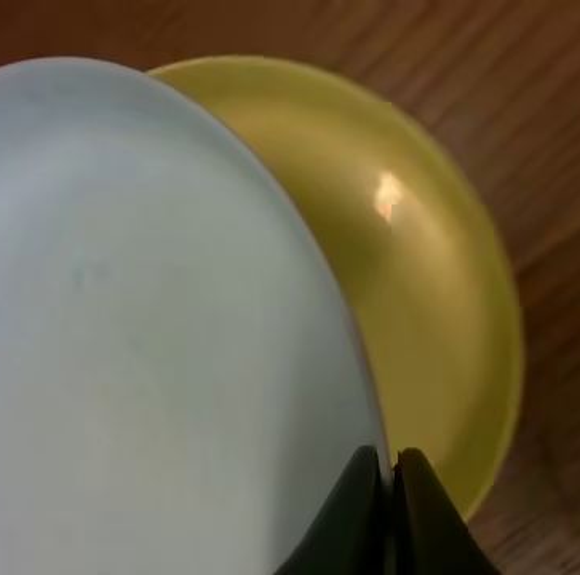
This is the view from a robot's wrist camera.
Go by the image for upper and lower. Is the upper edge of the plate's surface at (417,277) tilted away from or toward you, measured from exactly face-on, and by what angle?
Toward me by 3°
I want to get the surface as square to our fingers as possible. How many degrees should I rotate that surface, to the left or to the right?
Turn it to the right by 11°
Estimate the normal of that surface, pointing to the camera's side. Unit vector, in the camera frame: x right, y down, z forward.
x=-0.36, y=0.07, z=-0.93
